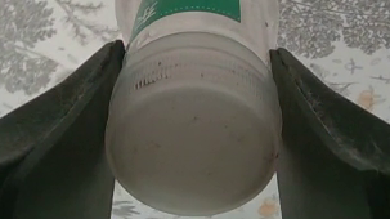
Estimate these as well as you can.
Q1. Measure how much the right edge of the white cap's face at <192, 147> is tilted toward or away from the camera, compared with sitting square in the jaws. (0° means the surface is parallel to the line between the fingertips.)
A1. Toward by 1 deg.

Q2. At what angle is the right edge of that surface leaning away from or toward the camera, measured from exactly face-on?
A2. Toward by 2 deg.

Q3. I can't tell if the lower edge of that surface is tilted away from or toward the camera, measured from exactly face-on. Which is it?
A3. Away.

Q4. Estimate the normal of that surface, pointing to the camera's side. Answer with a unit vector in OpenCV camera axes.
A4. [-0.03, 0.58, -0.81]

